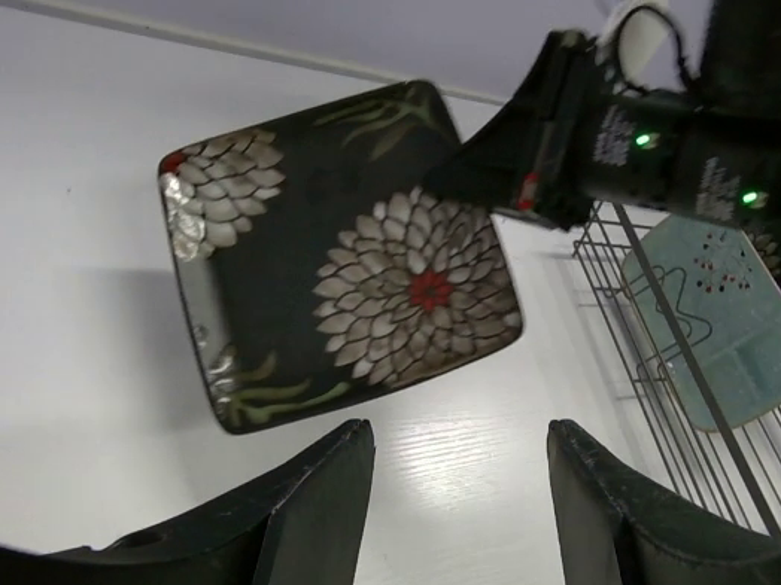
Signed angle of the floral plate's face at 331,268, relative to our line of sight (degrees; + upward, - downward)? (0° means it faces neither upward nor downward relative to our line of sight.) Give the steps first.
Normal (right, down, forward): [-0.05, -0.29, -0.96]
Result: 19
